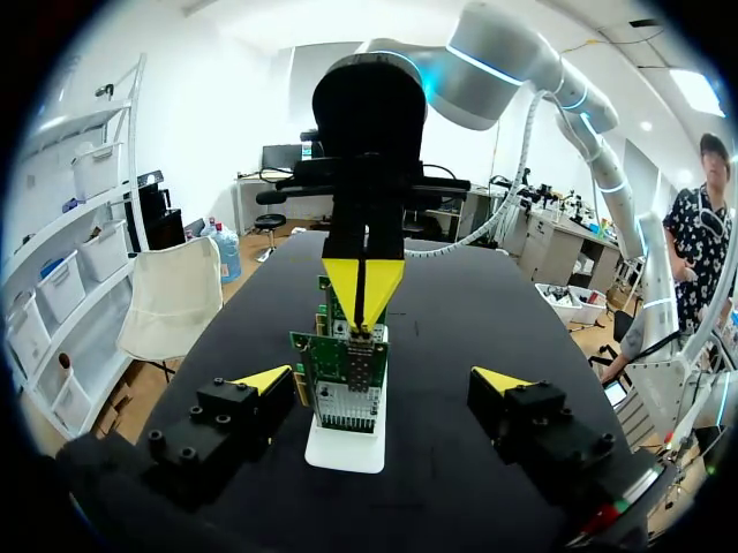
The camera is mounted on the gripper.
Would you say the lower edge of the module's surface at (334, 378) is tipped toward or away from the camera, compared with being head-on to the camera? away from the camera
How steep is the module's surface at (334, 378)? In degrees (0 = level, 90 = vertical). 84 degrees
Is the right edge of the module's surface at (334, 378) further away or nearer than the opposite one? nearer
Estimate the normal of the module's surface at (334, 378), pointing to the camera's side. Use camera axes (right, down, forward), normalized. (-0.08, 0.39, -0.92)
